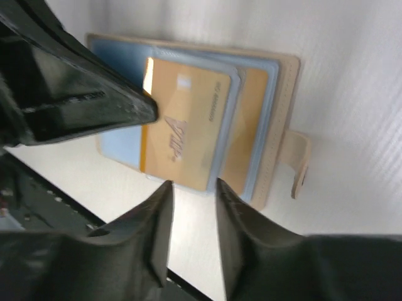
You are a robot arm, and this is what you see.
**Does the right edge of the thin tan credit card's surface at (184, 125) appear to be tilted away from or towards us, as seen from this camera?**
towards us

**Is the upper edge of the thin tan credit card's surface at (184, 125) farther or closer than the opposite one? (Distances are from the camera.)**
closer

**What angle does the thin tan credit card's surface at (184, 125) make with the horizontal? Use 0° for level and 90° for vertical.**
14 deg

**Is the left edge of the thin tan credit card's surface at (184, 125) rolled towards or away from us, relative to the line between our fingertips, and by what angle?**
17 deg away from us

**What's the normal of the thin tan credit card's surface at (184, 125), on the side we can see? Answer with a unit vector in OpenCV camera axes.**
x=-0.28, y=0.38, z=-0.88

